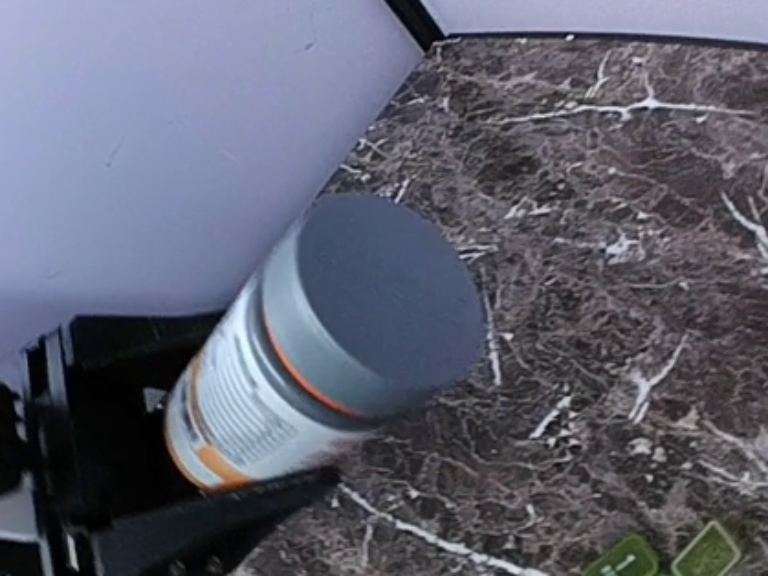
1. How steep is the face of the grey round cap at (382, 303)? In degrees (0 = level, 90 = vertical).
63 degrees
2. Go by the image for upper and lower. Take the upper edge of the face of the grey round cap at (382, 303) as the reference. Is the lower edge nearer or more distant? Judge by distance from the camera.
nearer
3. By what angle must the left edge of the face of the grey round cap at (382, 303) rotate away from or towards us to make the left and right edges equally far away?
turn it away from us by 34 degrees
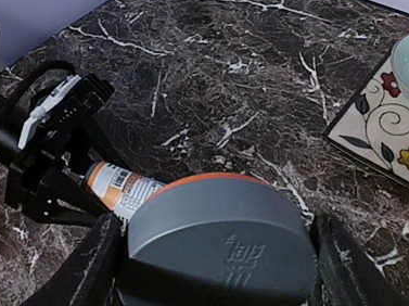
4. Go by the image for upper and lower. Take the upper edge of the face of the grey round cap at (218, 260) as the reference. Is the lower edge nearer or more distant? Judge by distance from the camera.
more distant
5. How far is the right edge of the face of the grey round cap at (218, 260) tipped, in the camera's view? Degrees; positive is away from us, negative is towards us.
7
